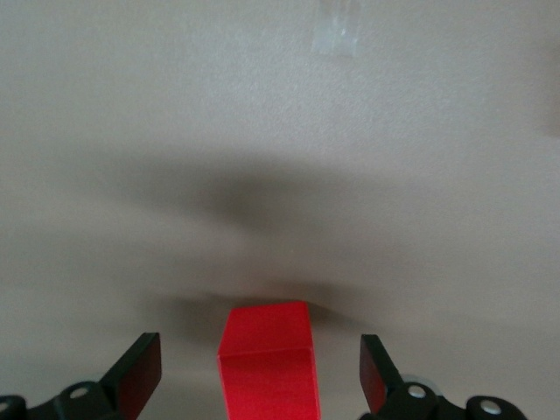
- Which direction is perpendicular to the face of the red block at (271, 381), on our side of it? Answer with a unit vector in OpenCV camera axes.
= (-0.02, 0.22, -0.97)
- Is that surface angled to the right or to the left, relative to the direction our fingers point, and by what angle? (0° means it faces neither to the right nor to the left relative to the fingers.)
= 1° to the left
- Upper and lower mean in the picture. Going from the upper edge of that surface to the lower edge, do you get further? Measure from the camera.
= yep
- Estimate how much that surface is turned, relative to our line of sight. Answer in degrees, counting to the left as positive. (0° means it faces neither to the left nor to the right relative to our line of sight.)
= 3
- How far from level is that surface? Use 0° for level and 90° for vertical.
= 2°
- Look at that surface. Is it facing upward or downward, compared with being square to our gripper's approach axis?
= downward
